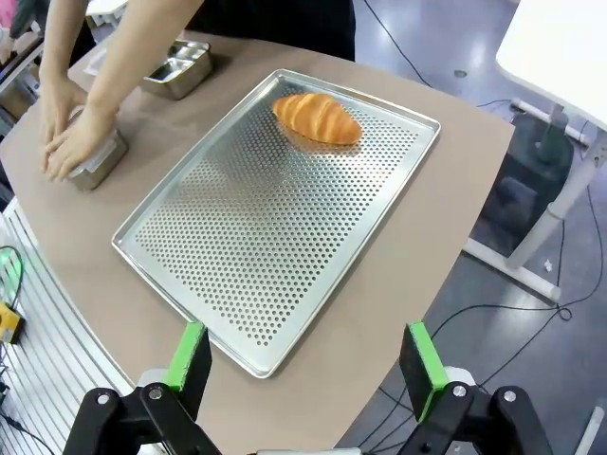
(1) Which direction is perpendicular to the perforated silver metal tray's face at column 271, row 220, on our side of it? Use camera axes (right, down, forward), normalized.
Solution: x=-0.17, y=-0.48, z=-0.86
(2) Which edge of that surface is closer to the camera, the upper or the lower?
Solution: Lower.
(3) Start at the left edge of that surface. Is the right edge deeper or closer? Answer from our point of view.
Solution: Closer.
